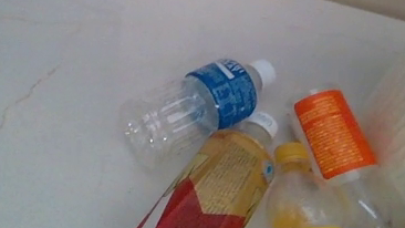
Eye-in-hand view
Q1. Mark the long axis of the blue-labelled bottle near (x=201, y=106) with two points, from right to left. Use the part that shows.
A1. (x=272, y=67) and (x=129, y=145)

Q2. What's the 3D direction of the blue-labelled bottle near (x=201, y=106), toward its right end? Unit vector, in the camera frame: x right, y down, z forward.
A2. (0.79, -0.44, 0.43)

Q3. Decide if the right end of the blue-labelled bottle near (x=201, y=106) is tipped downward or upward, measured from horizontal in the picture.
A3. up

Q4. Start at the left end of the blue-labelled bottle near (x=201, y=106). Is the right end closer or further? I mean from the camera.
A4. further

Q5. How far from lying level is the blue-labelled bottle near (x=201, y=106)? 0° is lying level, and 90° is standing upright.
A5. 1 degree

